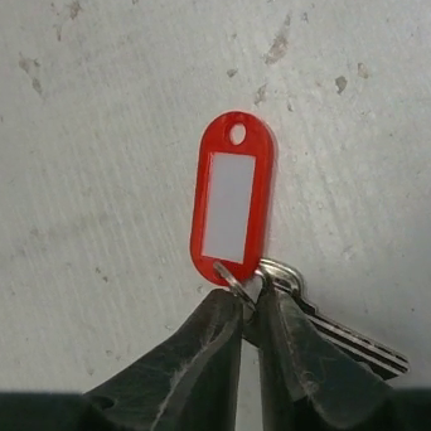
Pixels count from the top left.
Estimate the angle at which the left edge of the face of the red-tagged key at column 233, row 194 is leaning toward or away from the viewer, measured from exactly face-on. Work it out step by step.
Normal (right, down, forward): (-0.50, 0.02, -0.87)
Result: 28° away from the viewer
